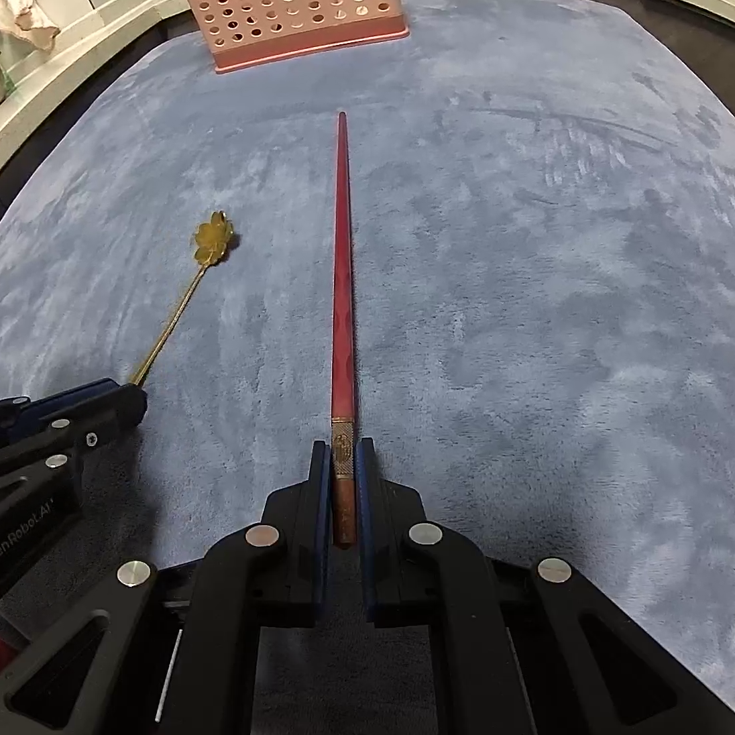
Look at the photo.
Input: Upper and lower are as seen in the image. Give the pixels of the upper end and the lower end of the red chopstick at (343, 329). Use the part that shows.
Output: (343, 112) and (344, 547)
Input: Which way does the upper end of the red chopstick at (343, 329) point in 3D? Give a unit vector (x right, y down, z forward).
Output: (-0.03, -0.87, 0.49)
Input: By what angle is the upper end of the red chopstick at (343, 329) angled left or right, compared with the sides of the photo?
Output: 0°.
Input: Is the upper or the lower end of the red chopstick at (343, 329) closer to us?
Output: The lower end.
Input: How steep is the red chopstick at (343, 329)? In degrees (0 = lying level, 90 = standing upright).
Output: 4°.
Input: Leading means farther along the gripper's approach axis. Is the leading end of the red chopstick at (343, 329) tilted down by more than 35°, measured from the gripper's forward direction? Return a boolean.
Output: False
